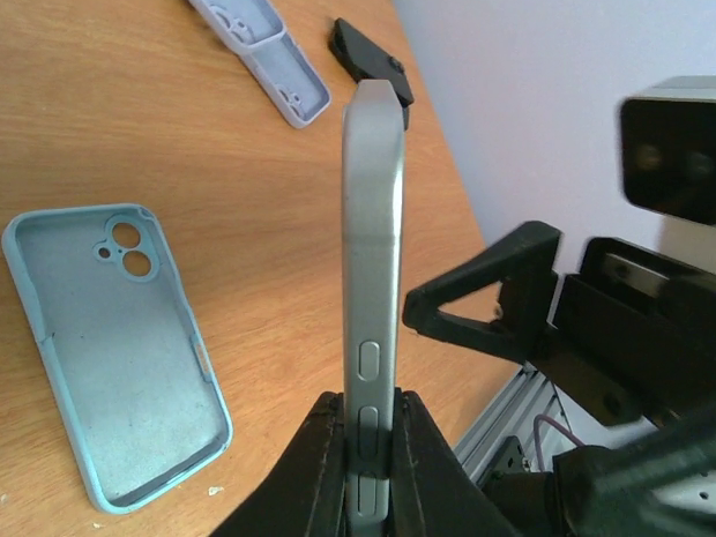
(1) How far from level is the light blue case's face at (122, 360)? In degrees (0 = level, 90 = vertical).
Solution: 1°
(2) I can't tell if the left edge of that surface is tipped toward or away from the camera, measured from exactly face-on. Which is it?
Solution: toward
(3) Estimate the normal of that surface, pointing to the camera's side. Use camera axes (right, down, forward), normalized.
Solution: [0.74, -0.31, -0.59]
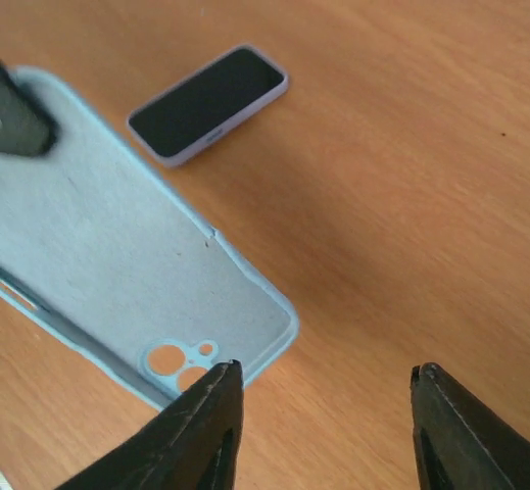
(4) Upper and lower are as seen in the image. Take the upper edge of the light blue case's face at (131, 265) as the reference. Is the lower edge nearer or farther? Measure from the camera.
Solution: farther
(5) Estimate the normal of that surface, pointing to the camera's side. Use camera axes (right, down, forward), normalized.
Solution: [0.03, 0.23, -0.97]
